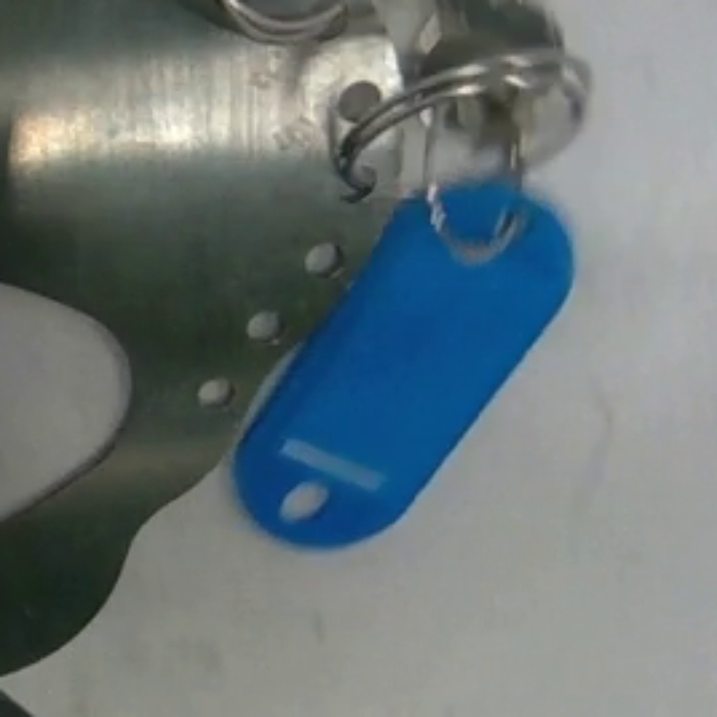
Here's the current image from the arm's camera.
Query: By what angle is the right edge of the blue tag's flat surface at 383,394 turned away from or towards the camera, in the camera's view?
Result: 18° away from the camera.
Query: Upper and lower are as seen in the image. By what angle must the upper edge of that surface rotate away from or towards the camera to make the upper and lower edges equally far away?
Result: Turn it 27° away from the camera.
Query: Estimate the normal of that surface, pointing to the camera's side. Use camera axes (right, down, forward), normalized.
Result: (0.26, 0.42, -0.87)
